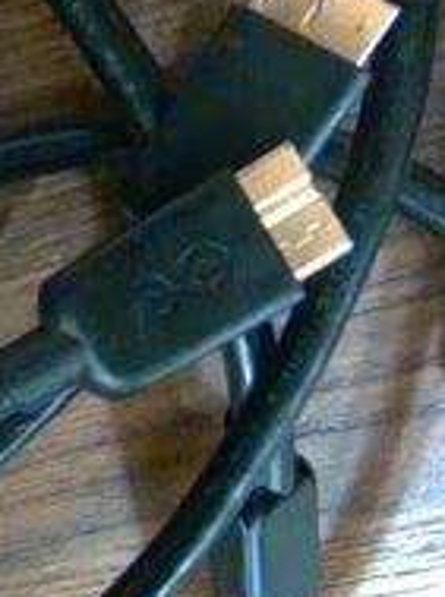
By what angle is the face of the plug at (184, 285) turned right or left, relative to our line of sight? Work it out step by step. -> Normal (right, down, forward): x=0.13, y=-0.07, z=-0.99
Result: Right by 6 deg.
